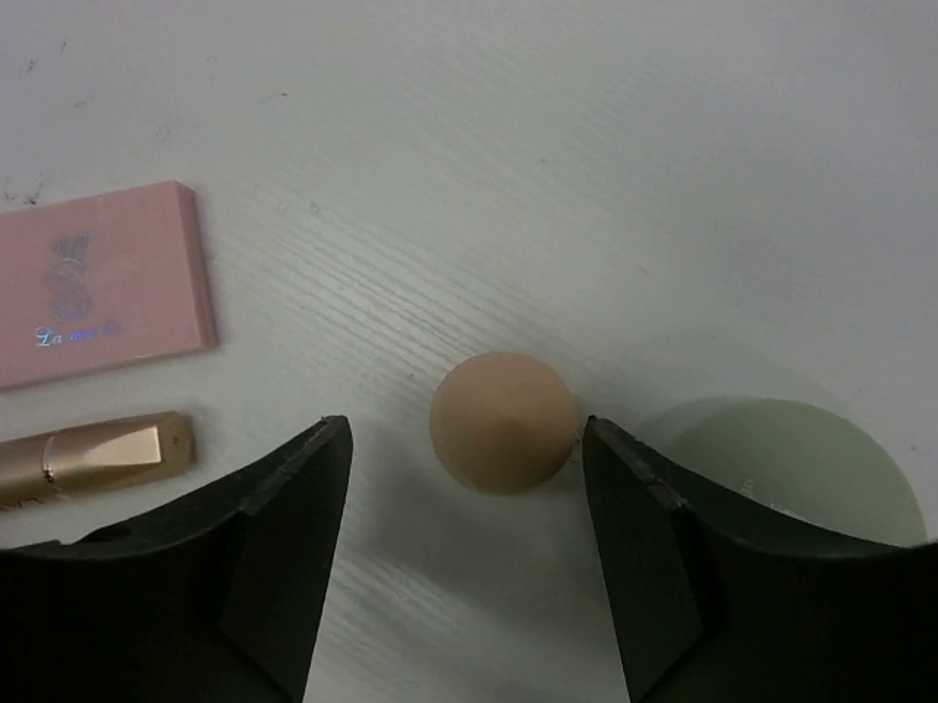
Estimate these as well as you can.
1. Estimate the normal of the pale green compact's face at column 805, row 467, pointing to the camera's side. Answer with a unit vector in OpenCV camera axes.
(-0.01, -0.06, -1.00)
